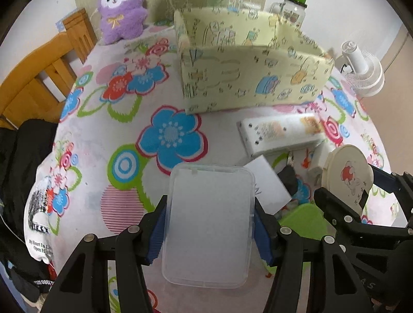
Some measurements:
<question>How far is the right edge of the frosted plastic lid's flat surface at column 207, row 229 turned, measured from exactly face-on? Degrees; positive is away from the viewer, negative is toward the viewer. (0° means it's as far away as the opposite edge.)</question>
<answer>0</answer>
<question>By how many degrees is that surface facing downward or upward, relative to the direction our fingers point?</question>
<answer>37 deg up</answer>
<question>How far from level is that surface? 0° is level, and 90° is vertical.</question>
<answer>3 deg</answer>
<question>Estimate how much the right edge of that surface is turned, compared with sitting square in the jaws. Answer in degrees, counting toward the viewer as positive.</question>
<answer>1</answer>
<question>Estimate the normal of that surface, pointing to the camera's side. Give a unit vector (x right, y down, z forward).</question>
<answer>[-0.01, -0.37, -0.93]</answer>
